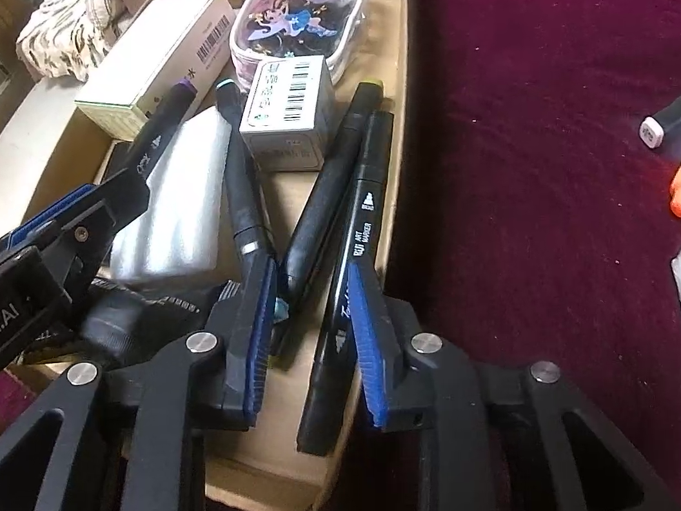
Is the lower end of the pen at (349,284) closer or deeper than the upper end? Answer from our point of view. Closer
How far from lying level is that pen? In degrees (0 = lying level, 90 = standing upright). 4 degrees
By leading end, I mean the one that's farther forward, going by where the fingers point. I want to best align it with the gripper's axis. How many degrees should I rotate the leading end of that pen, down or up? Turn it 50 degrees down
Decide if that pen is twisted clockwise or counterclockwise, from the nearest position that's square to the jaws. Clockwise
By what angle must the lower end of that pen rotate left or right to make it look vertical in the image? Turn it 12 degrees right
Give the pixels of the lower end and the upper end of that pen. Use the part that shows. (309,453) and (380,111)
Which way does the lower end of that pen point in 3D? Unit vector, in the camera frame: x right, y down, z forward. (-0.20, 0.96, -0.22)
